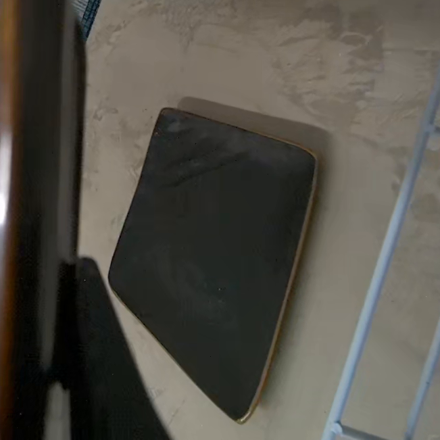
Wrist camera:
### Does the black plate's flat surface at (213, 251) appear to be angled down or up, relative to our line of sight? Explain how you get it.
Normal (right, down, forward): [-0.65, -0.15, -0.75]
Result: Up

